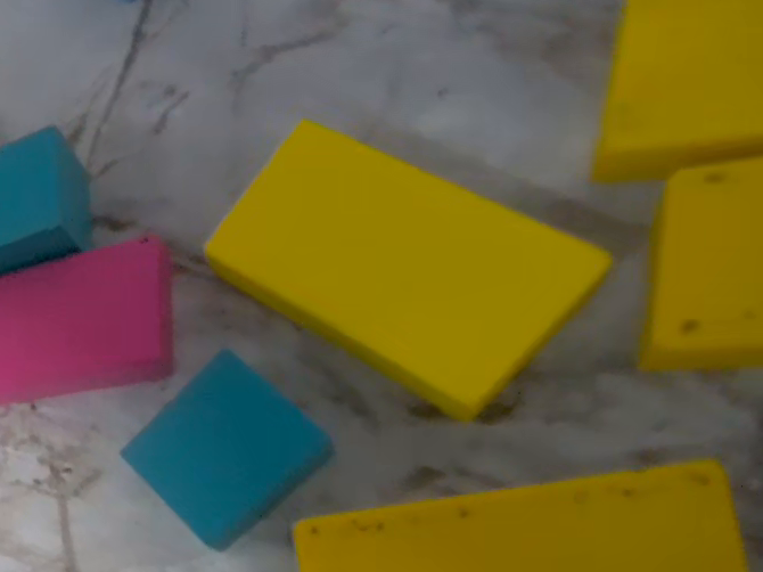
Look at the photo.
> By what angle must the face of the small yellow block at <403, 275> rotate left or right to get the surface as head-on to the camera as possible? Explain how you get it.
Normal (right, down, forward): x=-0.06, y=-0.31, z=-0.95
Result: turn it 3° right
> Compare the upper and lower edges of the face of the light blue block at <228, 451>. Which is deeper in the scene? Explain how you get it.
Normal (right, down, forward): x=-0.04, y=-0.33, z=-0.94
Result: upper
